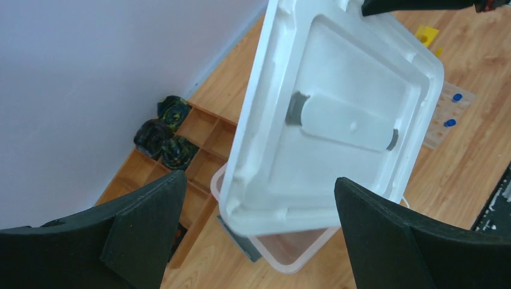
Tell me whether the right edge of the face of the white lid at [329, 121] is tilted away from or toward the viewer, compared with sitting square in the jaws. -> away from the viewer
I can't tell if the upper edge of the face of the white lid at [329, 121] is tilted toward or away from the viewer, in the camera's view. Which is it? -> toward the viewer
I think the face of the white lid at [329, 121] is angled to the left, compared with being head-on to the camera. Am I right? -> nope
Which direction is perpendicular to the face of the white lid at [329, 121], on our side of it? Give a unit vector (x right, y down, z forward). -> (0.59, 0.23, -0.77)
